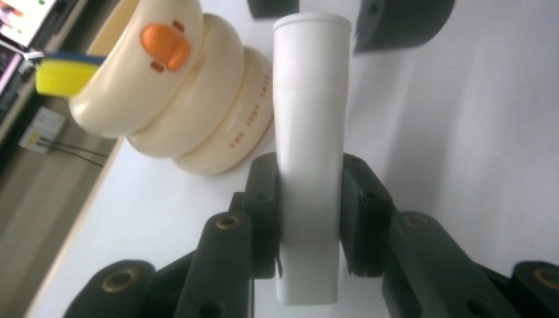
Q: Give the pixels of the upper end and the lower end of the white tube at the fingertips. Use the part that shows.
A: (310, 13) and (311, 305)
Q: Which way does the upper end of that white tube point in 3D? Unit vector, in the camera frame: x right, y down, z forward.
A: x=-0.02, y=-0.99, z=-0.11
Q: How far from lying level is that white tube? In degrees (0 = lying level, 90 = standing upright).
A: 28 degrees.
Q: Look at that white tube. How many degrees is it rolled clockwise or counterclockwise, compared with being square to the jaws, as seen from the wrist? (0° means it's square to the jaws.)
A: Counterclockwise by 1 degree.
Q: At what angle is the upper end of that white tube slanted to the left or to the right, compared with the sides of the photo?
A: 0 degrees.
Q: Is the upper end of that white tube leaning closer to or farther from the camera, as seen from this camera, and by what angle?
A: Closer to the camera by 8 degrees.
